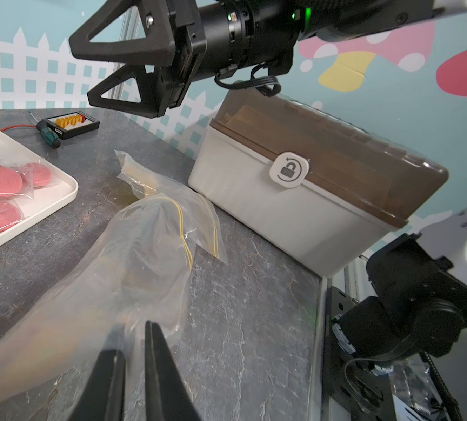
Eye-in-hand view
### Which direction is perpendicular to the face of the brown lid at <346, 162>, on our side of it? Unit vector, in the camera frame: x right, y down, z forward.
[-0.19, 0.18, -0.97]

